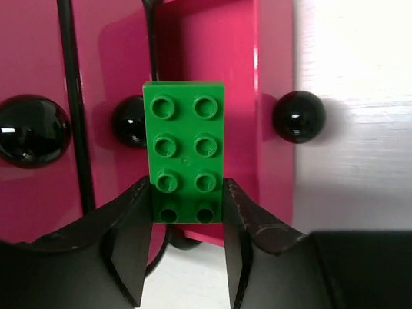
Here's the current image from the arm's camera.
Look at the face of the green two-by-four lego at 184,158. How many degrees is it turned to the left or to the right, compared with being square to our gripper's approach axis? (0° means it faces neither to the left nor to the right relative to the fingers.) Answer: 1° left
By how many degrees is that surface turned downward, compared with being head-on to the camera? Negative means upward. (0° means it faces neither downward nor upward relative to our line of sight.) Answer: 21
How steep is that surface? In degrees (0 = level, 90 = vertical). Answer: 37°
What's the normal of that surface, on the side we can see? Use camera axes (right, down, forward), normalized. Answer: [0.00, 0.35, -0.94]
